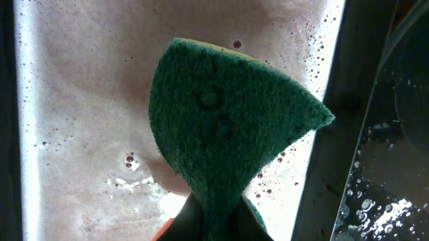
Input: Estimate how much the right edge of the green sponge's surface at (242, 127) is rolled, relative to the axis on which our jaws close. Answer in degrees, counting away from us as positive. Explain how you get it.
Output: Normal (right, down, forward): (0.10, 0.03, -0.99)
Line between the fingertips: (1.00, 0.01, -0.01)
Result: 6
